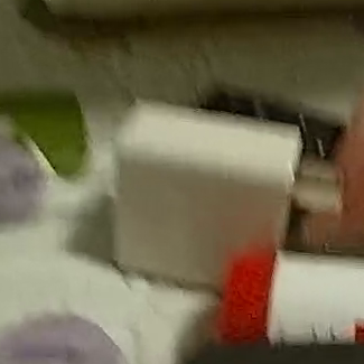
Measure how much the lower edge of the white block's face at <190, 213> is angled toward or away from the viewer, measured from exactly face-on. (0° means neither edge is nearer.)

Away from the viewer by 28°.

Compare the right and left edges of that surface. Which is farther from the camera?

The left edge.

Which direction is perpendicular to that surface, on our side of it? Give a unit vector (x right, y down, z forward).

(-0.26, 0.42, -0.87)

